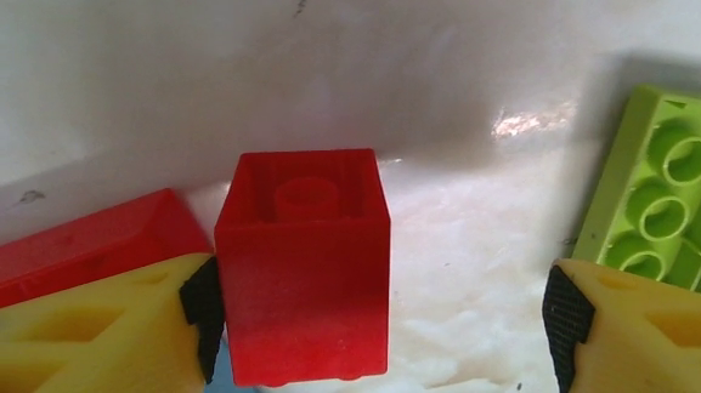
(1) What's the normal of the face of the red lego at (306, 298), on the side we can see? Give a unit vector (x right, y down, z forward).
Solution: [0.06, 0.48, -0.87]
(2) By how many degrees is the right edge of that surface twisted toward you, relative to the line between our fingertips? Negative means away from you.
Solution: -7
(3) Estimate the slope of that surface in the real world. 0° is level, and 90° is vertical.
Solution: 1 deg
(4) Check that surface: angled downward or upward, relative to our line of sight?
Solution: down
